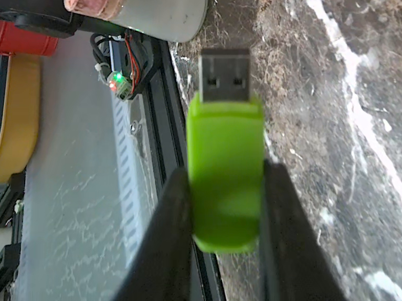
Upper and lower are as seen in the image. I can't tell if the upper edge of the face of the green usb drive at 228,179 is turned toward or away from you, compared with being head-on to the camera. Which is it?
toward
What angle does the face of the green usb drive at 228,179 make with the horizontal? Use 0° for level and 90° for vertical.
59 degrees
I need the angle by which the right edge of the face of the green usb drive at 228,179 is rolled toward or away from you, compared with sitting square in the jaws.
away by 2 degrees
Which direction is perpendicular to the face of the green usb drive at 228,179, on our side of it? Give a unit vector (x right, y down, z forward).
(-0.03, 0.56, -0.83)
